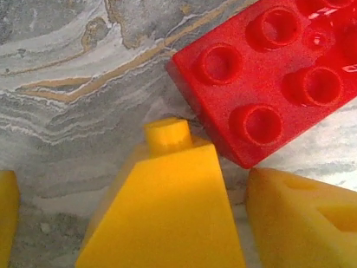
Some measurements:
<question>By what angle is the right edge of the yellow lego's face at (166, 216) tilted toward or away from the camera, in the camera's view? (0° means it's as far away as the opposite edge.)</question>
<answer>4° away.</answer>
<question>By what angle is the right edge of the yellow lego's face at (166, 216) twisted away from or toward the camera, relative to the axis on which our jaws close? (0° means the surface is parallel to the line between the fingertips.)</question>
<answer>2° toward.</answer>
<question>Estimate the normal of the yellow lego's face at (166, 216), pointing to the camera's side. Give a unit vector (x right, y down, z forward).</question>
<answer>[0.10, 0.07, -0.99]</answer>
